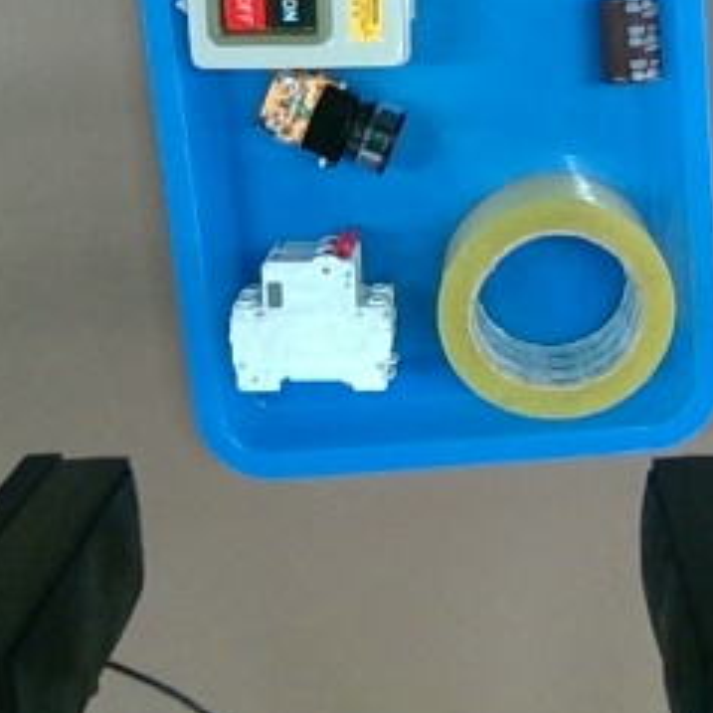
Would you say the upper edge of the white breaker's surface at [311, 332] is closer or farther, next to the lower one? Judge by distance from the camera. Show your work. Normal (right, down, forward): x=-0.05, y=0.35, z=-0.93
Result: Closer.
